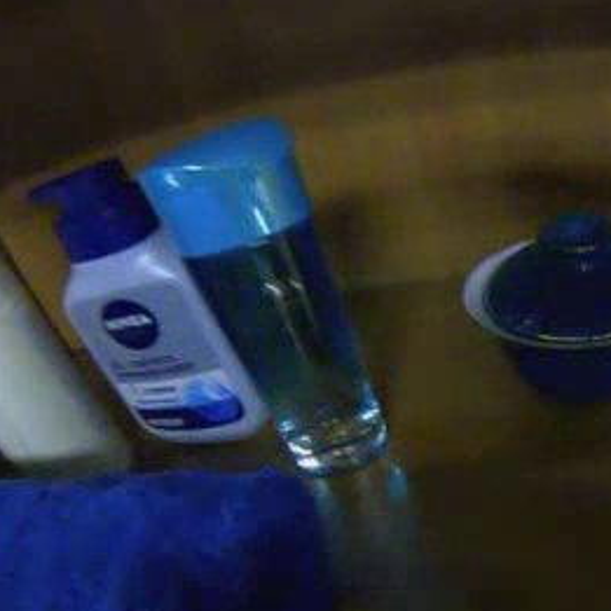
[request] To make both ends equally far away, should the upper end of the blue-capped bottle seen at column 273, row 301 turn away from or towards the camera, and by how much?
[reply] turn it 32 degrees away from the camera
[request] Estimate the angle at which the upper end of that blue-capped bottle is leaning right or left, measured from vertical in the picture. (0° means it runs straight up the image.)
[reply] 24 degrees left
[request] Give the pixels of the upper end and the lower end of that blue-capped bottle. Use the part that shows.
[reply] column 203, row 136 and column 353, row 467
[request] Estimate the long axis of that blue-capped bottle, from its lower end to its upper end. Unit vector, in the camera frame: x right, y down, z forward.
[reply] [-0.31, -0.80, -0.51]
